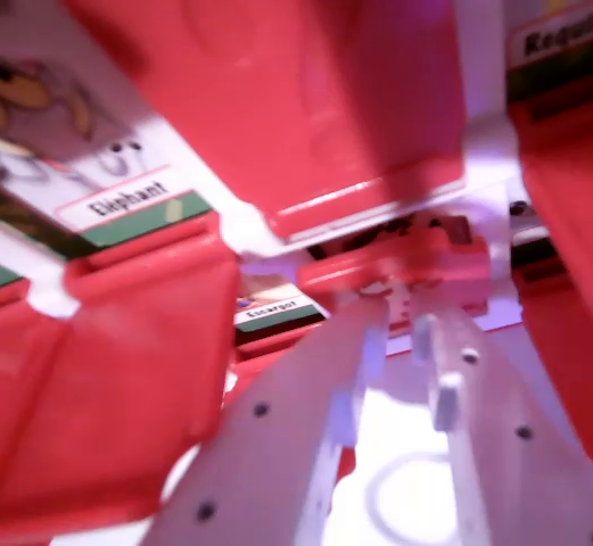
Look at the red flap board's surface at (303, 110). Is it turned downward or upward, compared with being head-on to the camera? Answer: down
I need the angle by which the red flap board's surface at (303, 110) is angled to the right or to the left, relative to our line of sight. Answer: right by 3 degrees
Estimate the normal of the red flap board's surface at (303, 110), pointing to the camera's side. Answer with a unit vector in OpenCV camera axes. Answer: x=0.04, y=0.82, z=-0.57
